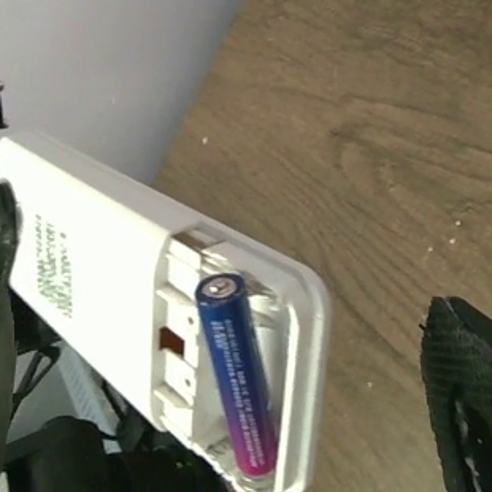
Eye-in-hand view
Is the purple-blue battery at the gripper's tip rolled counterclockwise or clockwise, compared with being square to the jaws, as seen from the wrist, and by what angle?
CCW by 12°

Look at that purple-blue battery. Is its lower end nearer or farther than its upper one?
Farther

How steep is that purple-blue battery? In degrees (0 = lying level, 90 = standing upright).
33°

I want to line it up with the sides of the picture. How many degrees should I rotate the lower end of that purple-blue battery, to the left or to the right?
Turn it left by 13°

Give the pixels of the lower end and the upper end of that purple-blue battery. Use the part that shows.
(262, 477) and (216, 274)

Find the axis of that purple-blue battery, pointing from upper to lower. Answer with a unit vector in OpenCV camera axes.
[0.19, 0.89, 0.42]

